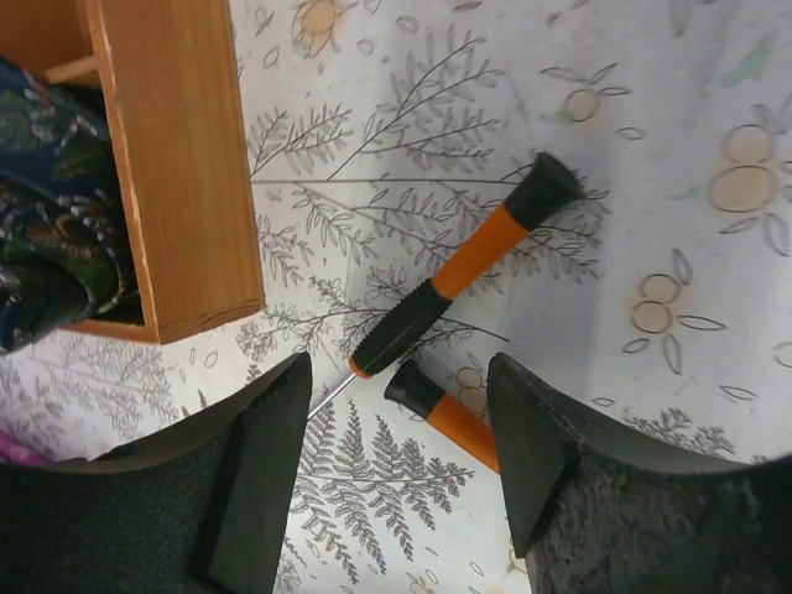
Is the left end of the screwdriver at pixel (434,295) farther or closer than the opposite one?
Farther
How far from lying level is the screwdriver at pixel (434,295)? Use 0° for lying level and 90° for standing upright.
1°
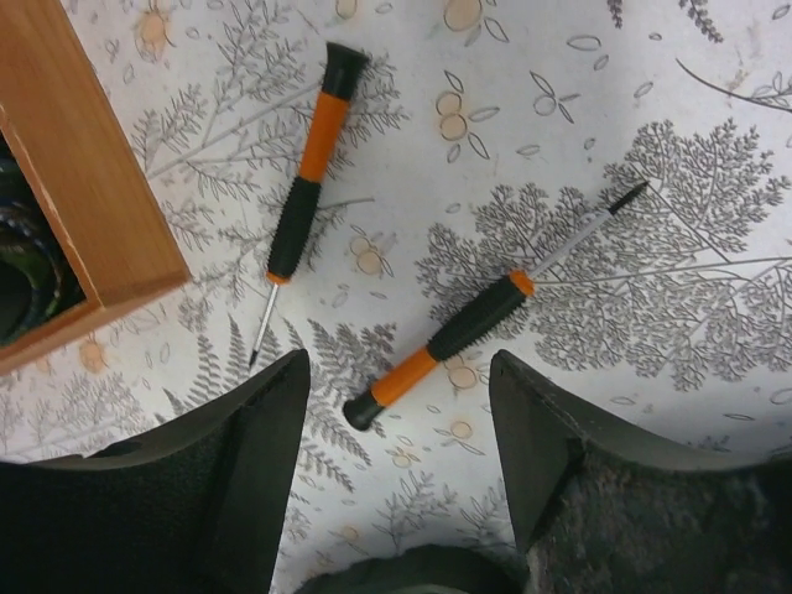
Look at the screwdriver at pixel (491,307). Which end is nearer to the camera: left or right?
The right end
